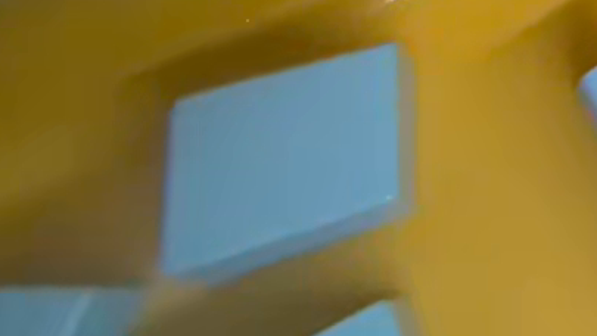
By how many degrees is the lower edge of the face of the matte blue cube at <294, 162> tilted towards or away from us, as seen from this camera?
Towards us by 5 degrees

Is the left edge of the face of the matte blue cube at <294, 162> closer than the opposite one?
Nope

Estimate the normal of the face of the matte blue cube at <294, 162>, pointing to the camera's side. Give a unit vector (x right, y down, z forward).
(-0.16, -0.07, -0.98)

